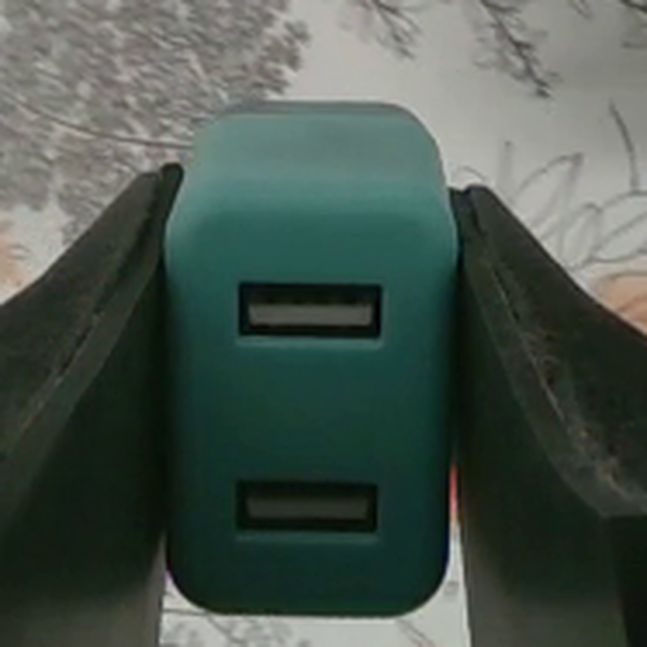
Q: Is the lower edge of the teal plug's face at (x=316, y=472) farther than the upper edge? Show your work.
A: Normal (right, down, forward): [0.03, 0.36, -0.93]
Result: yes
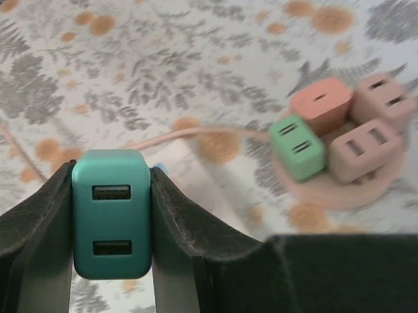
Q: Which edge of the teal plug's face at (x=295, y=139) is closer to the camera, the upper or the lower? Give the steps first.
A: Normal (right, down, forward): [-0.26, -0.37, -0.89]
Result: the lower edge
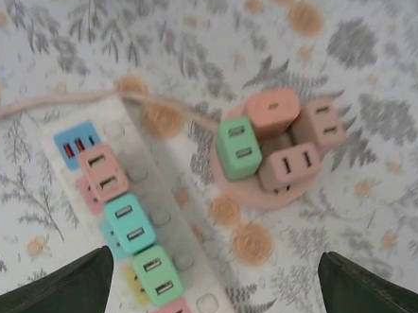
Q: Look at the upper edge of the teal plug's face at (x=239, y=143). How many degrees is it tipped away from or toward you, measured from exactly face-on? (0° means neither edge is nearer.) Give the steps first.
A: Normal (right, down, forward): [0.04, -0.27, -0.96]
Result: 18 degrees away from me
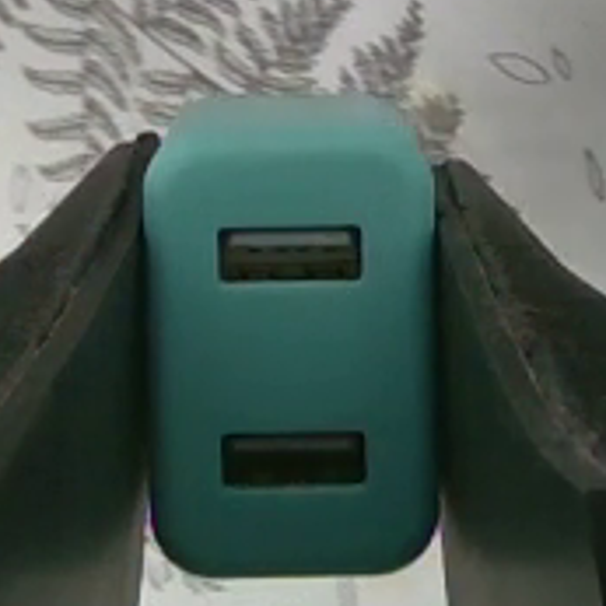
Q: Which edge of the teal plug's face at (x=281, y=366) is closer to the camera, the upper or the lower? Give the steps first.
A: Normal (right, down, forward): [0.03, 0.21, -0.98]
Result: the upper edge
